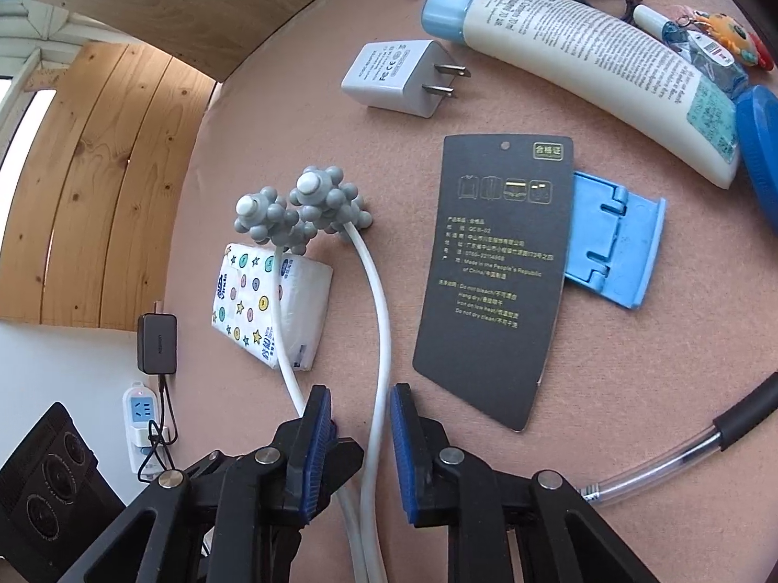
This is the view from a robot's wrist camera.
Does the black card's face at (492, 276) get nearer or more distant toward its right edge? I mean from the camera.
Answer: nearer
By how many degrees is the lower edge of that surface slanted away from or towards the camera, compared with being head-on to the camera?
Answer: towards by 8°
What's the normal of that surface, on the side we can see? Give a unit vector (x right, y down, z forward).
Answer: x=-0.62, y=-0.08, z=-0.78
